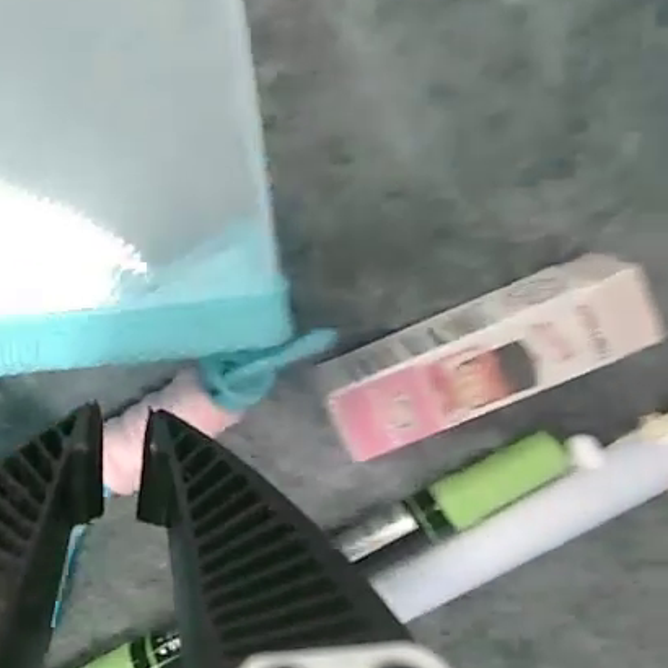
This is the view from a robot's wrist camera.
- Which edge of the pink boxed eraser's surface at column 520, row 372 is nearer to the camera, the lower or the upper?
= The upper edge
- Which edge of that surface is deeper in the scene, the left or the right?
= The right edge
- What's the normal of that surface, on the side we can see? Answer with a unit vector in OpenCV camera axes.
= (0.20, 0.20, -0.96)
